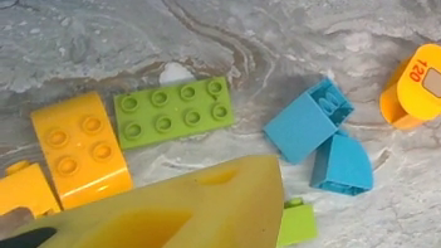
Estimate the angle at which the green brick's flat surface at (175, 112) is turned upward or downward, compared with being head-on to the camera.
13 degrees upward.

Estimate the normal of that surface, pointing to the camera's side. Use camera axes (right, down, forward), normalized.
x=0.16, y=-0.20, z=-0.97

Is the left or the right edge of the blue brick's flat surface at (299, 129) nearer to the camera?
The right edge.

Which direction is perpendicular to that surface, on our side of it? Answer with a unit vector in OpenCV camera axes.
x=-0.47, y=0.29, z=-0.84

